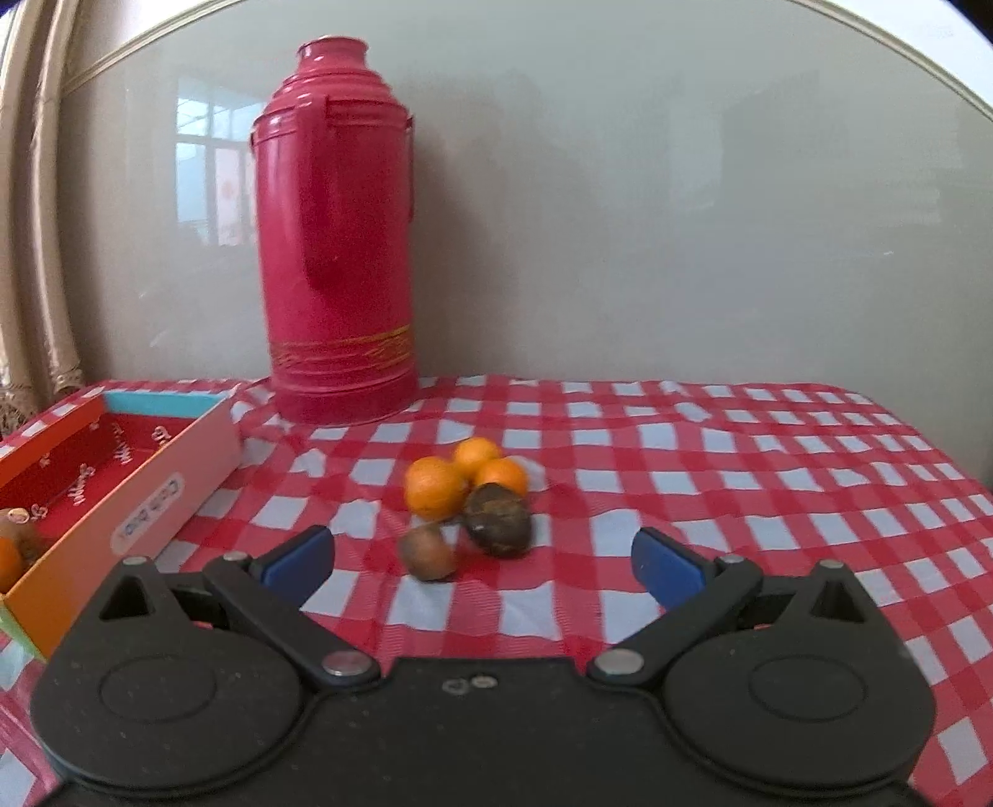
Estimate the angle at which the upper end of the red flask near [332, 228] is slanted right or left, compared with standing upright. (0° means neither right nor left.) right by 1°
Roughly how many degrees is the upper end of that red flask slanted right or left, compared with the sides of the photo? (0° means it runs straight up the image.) left by 2°
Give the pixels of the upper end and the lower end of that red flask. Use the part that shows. [336, 37] and [348, 424]
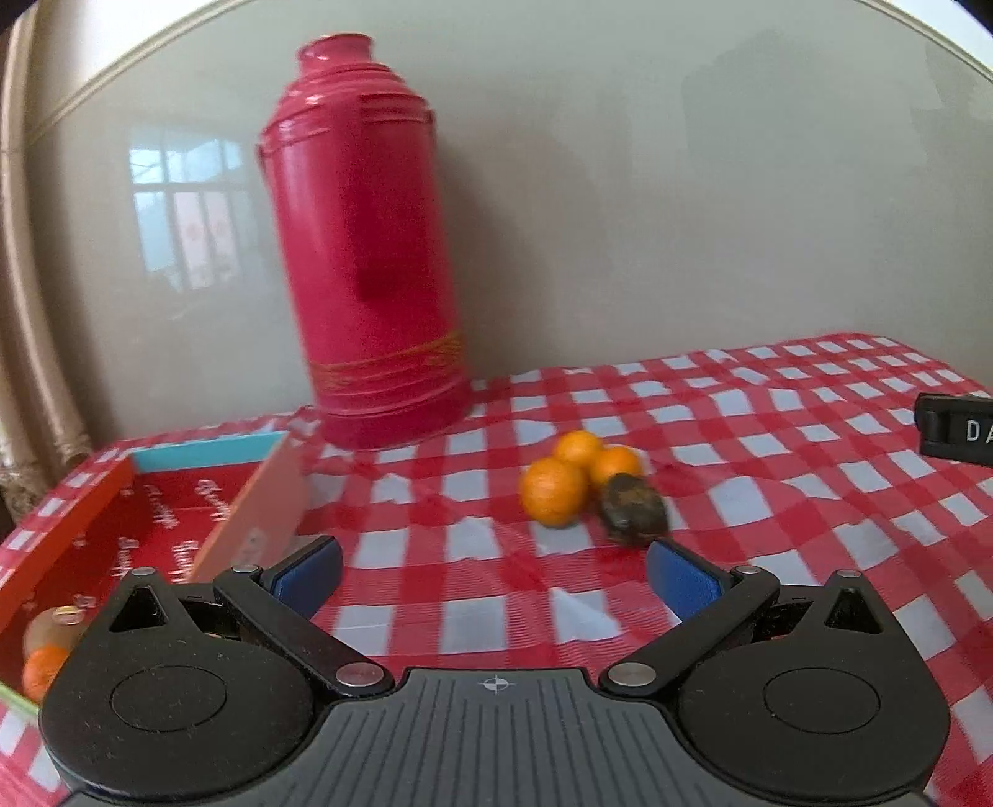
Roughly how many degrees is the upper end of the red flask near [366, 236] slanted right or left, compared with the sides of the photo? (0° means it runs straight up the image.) left by 9°
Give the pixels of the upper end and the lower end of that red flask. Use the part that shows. [342, 34] and [405, 442]
